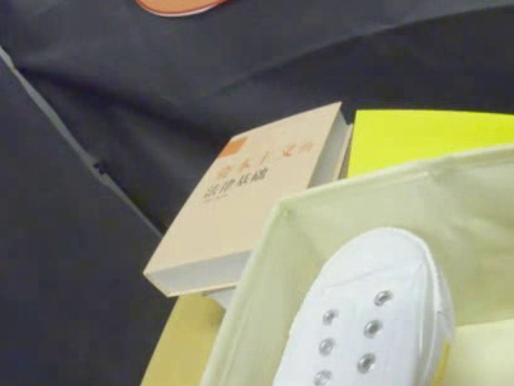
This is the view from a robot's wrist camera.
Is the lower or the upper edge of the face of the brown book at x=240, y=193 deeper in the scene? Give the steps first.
Normal (right, down, forward): x=-0.51, y=-0.74, z=-0.43
Result: upper
